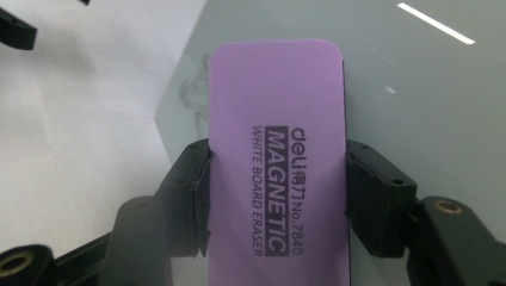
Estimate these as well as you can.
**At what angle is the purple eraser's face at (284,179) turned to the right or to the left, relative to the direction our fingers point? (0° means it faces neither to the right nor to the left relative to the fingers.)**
8° to the left

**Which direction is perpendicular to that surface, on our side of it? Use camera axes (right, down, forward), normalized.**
(-0.12, -0.04, -0.99)

